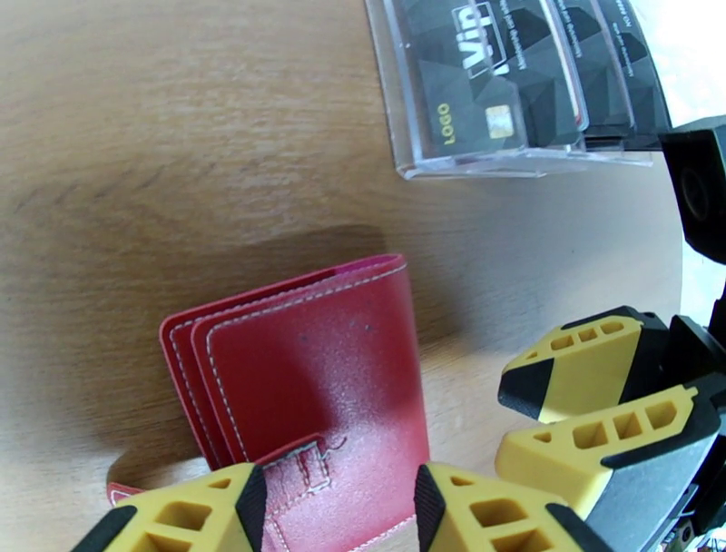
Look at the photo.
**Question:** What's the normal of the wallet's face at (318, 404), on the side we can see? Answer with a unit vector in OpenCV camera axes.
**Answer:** x=0.51, y=0.05, z=-0.86

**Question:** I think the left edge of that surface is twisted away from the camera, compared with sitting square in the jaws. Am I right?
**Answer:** No.

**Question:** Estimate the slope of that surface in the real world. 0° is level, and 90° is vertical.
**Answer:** 2°.

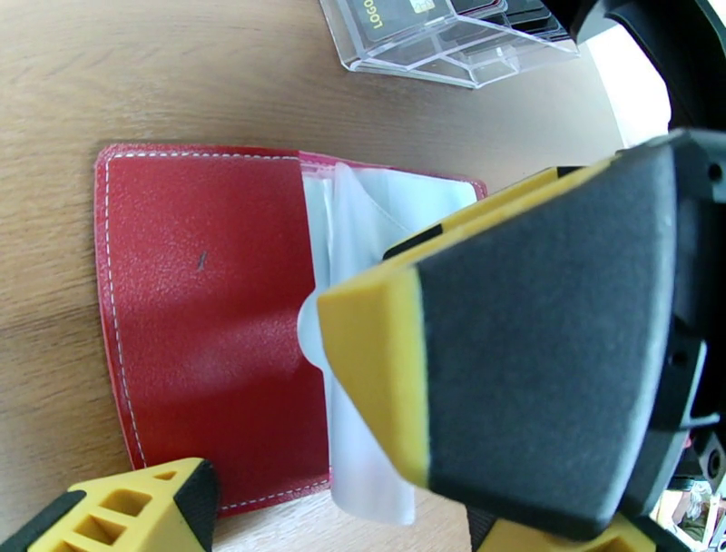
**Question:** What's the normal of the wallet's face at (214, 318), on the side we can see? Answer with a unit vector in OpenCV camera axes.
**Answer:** x=0.58, y=-0.07, z=-0.81

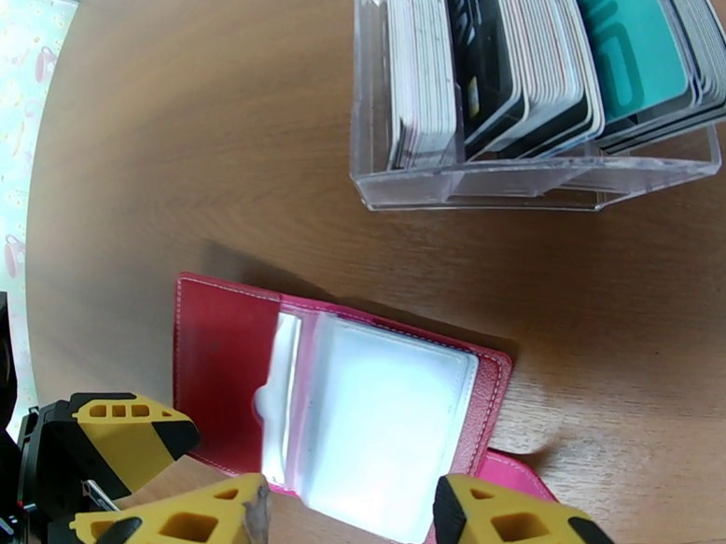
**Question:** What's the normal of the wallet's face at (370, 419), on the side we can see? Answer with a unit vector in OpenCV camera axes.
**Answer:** x=-0.38, y=0.04, z=-0.92

